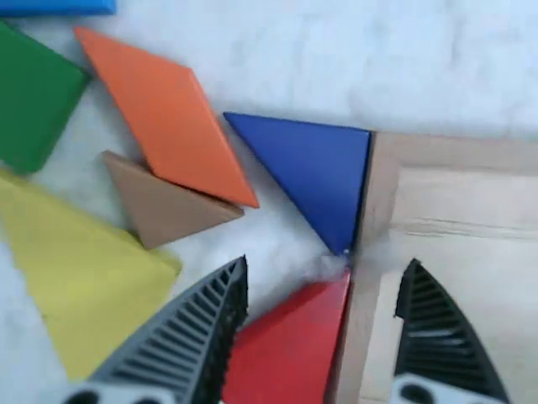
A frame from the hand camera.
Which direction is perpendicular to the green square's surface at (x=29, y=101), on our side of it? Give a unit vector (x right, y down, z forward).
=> [0.10, 0.26, -0.96]
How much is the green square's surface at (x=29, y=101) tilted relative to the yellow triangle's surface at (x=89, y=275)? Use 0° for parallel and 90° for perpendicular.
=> 3 degrees
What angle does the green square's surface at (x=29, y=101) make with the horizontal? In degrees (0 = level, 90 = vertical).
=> 4 degrees
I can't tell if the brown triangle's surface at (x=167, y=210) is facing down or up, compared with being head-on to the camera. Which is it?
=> down
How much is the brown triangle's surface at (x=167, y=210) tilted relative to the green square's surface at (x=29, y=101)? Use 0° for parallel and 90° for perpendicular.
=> 11 degrees
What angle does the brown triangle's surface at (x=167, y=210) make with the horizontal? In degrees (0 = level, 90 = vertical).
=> 11 degrees
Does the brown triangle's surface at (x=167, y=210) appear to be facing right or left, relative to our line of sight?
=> left
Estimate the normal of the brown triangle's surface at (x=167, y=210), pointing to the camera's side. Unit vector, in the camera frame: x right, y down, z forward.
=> [-0.10, 0.28, -0.96]
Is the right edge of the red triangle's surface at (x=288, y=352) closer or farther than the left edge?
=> farther
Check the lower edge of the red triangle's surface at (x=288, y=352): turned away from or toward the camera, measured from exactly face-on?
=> away from the camera
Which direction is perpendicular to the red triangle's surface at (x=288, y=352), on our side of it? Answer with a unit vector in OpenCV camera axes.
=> [0.11, 0.26, -0.96]
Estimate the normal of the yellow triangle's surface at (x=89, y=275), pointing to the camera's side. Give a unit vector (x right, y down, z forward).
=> [0.05, 0.25, -0.97]
